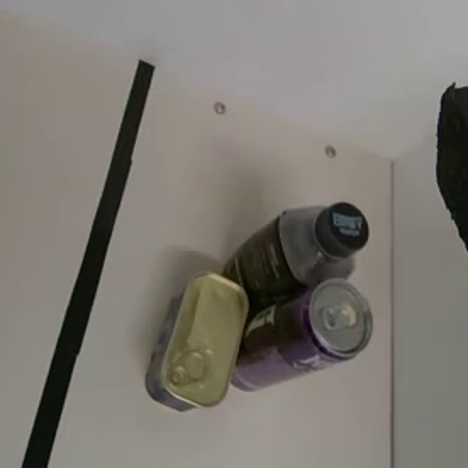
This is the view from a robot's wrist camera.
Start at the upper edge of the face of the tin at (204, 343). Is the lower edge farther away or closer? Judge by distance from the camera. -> Closer
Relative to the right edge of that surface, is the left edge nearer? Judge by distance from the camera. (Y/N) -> Y
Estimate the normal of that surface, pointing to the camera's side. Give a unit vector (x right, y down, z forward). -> (0.41, -0.29, -0.87)
